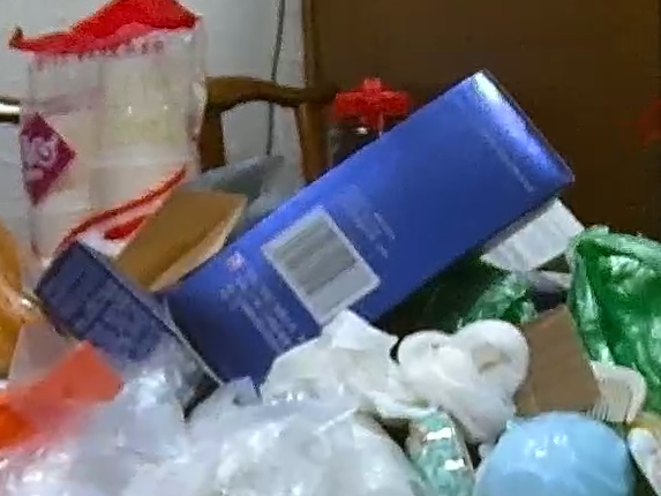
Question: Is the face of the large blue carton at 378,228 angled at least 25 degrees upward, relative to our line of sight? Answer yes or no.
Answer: No.

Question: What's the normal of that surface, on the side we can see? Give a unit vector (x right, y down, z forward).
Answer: (-0.07, -0.23, -0.97)

